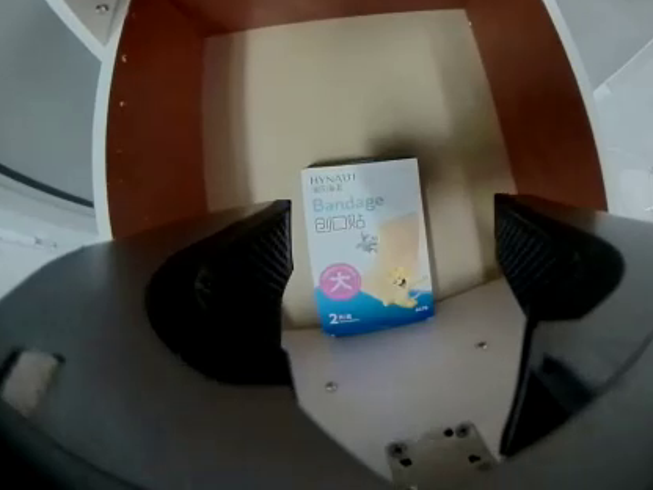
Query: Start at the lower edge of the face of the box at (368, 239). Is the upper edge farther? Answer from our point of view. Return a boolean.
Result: False
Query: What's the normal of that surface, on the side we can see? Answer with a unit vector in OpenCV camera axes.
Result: [-0.12, 0.34, -0.93]
